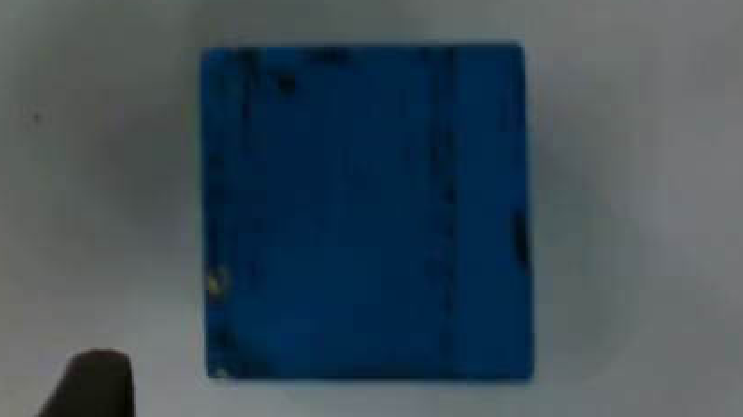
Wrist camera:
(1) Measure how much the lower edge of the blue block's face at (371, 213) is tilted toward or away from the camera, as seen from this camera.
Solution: Away by 2°.
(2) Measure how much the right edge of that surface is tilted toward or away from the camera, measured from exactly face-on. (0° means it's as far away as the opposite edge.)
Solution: Away by 7°.
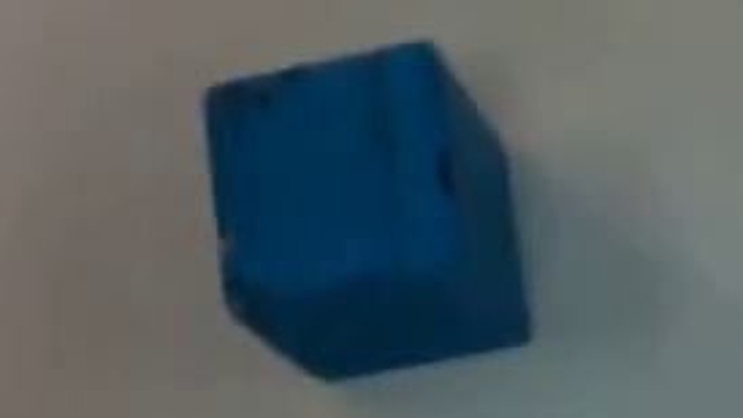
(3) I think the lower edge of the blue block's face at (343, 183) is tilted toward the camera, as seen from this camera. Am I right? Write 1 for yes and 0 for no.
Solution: 1
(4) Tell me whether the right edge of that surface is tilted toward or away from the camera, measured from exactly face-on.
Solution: Toward.
